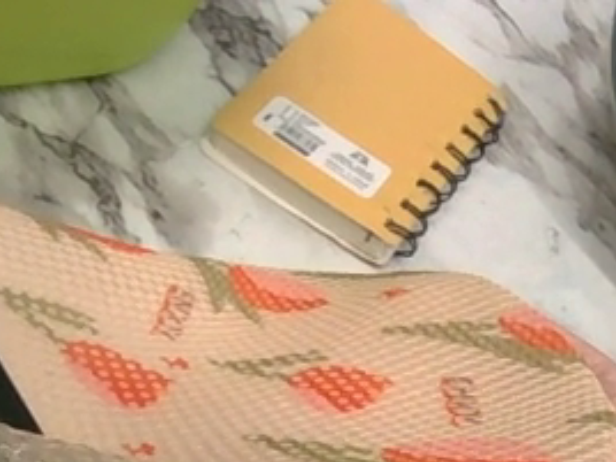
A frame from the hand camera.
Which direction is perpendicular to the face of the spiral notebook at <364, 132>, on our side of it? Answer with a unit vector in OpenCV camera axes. [0.22, -0.62, -0.75]
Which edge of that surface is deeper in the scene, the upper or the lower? upper
